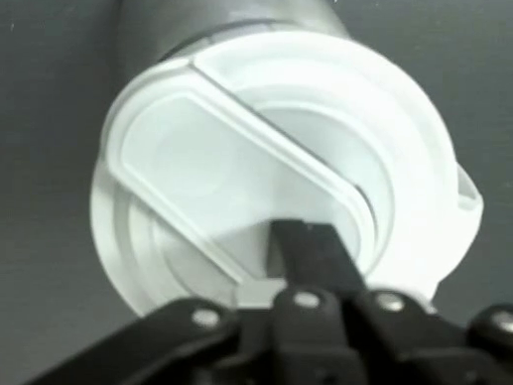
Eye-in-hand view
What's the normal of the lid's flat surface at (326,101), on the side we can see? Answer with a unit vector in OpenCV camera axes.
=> (0.16, 0.29, -0.95)
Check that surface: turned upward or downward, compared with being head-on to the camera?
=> Downward.
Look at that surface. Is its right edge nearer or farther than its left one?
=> Farther.
